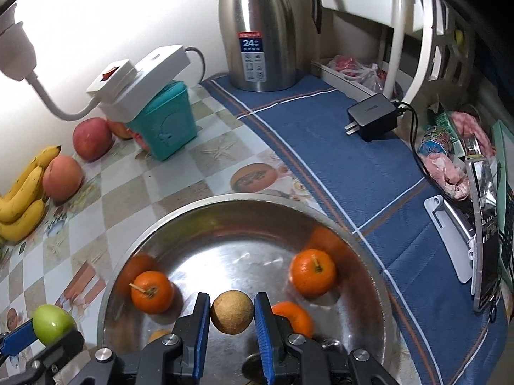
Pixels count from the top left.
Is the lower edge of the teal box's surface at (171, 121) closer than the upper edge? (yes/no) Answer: No
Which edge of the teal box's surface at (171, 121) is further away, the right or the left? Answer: Right
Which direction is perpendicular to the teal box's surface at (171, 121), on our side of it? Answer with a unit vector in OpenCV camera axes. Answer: x=0.77, y=0.52, z=-0.37
